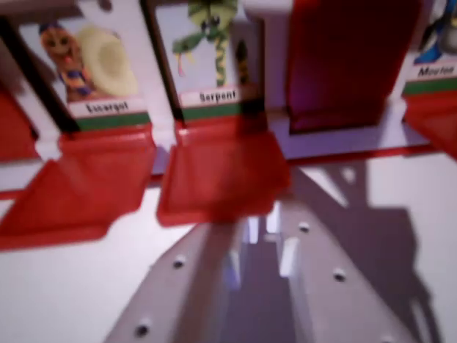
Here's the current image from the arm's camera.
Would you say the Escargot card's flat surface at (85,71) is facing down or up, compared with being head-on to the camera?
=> down
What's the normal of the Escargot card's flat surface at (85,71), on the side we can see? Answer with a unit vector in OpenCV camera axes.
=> (-0.01, 0.70, -0.71)
